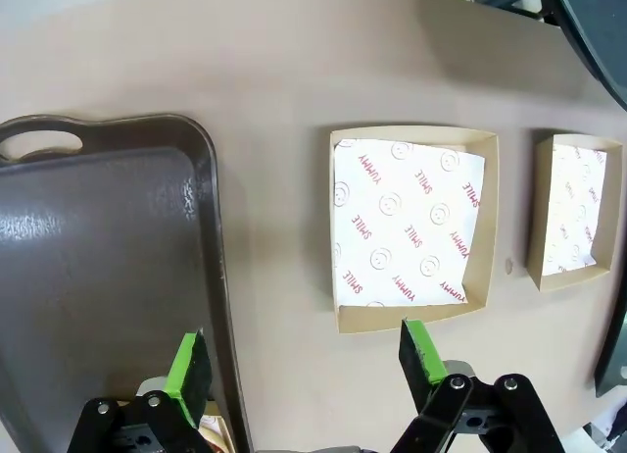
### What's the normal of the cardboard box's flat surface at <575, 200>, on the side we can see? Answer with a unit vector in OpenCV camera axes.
[0.17, 0.20, -0.96]

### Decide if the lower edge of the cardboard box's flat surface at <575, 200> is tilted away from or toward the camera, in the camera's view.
away

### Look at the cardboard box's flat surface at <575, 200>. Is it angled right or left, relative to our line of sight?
right

